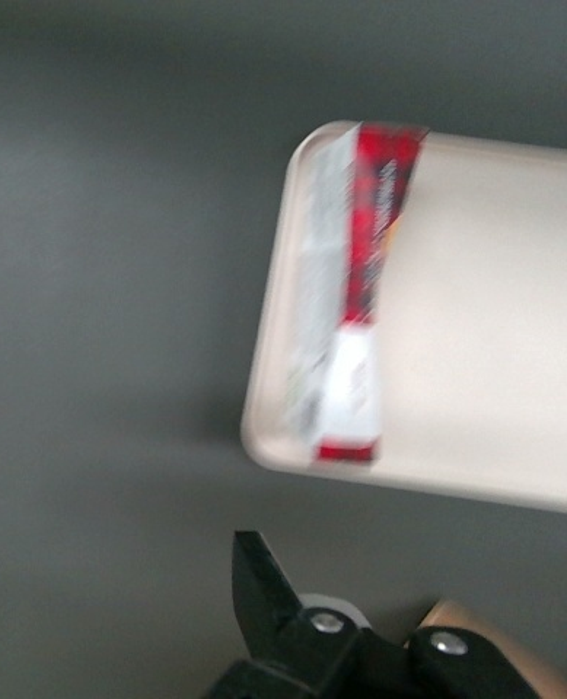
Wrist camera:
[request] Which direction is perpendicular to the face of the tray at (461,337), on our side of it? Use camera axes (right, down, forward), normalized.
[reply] (0.27, 0.11, -0.96)
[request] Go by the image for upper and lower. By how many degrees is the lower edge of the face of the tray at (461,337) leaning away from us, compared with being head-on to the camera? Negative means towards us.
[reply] 6
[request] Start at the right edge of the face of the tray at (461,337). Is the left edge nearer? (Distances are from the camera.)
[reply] Yes.
